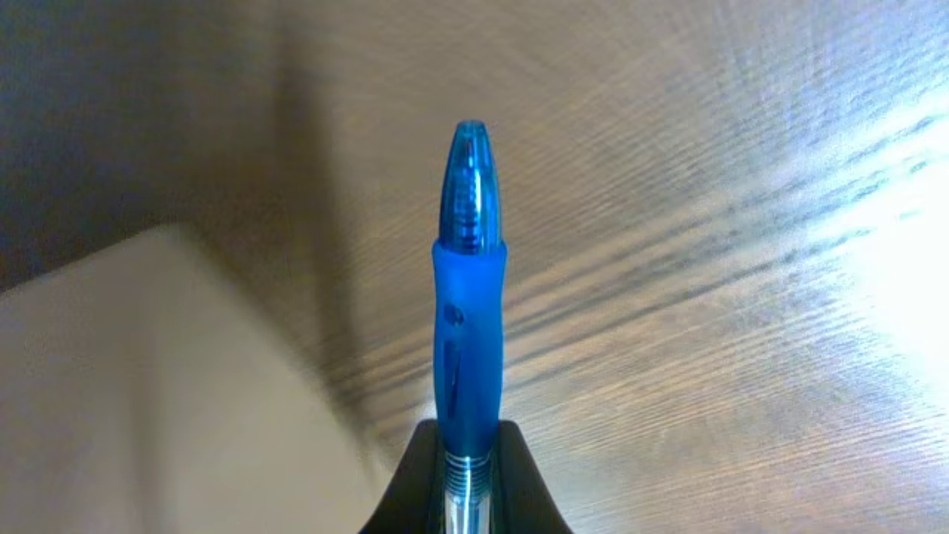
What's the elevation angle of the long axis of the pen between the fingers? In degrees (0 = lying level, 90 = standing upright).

14°

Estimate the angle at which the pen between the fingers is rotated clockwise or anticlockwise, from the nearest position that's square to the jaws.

clockwise by 1°

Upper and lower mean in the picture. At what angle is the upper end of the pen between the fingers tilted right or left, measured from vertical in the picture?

right by 1°

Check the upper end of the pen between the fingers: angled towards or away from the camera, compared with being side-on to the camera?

towards the camera

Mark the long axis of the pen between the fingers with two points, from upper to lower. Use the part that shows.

(474, 122) and (467, 533)

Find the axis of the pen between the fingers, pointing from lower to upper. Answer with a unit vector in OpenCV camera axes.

x=0.02, y=-0.98, z=-0.20

